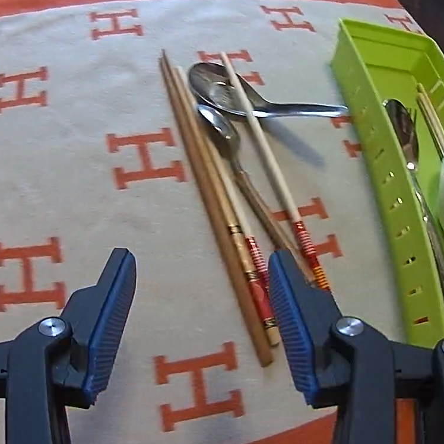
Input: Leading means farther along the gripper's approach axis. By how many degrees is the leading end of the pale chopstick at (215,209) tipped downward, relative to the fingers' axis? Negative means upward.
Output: -45
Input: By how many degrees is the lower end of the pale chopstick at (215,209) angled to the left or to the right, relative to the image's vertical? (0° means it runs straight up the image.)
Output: to the right by 18 degrees
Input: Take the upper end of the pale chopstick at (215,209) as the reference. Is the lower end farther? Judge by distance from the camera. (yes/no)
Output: no
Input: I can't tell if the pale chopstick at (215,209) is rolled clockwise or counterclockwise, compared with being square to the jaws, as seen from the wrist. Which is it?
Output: counterclockwise
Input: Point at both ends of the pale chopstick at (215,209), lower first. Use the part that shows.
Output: (266,365) and (164,51)
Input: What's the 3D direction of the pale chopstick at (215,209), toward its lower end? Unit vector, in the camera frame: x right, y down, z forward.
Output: x=0.30, y=0.90, z=-0.31
